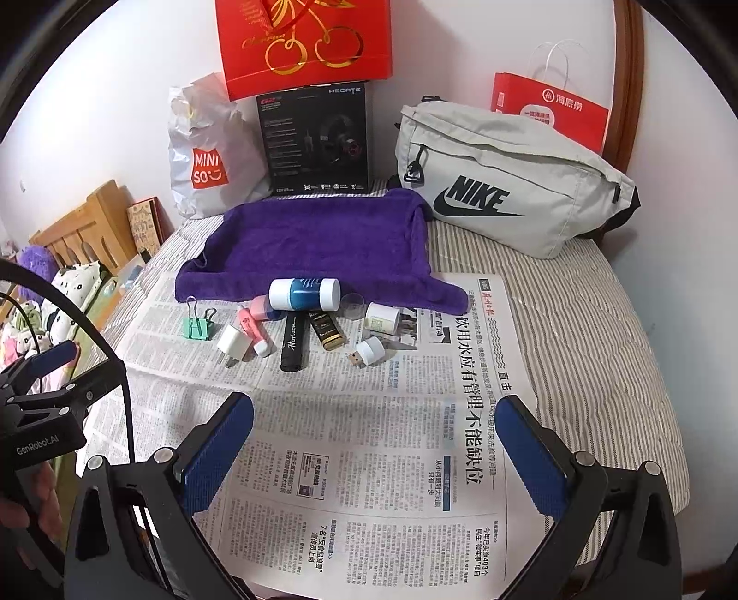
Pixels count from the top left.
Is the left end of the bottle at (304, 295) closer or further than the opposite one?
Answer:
further
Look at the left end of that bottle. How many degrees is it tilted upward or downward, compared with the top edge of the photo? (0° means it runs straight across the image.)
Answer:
upward by 1 deg
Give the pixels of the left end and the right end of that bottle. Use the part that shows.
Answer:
(269, 294) and (340, 295)
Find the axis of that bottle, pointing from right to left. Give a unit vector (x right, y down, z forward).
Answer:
[-0.99, -0.03, 0.15]
